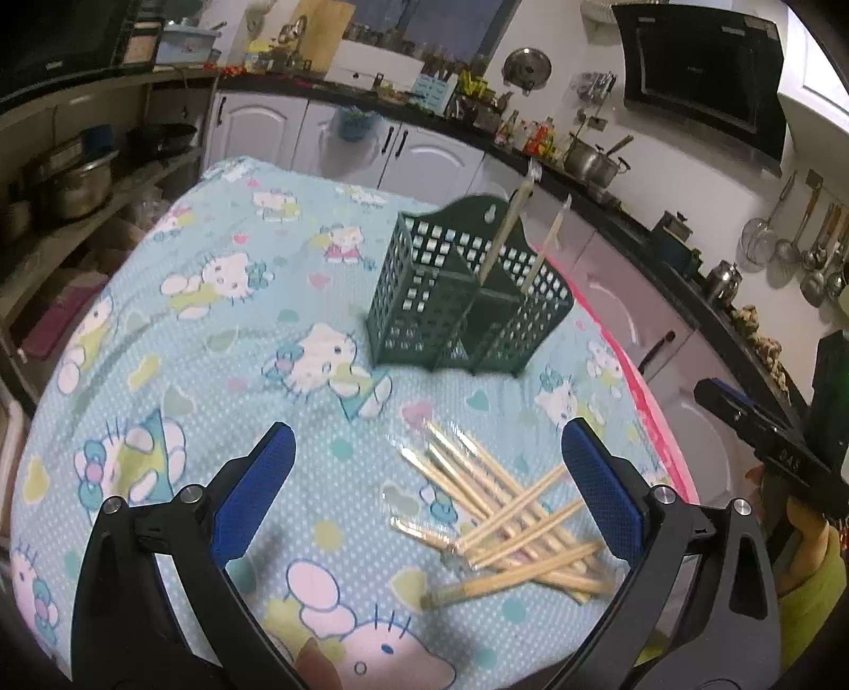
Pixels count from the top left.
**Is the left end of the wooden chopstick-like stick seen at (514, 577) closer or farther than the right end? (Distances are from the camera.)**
Closer

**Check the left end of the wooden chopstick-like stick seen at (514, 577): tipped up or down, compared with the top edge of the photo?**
Down

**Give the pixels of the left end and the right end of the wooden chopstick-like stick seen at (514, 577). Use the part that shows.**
(421, 600) and (602, 541)

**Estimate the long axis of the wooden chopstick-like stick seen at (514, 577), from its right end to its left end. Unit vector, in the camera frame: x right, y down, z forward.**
(-0.87, -0.21, -0.45)

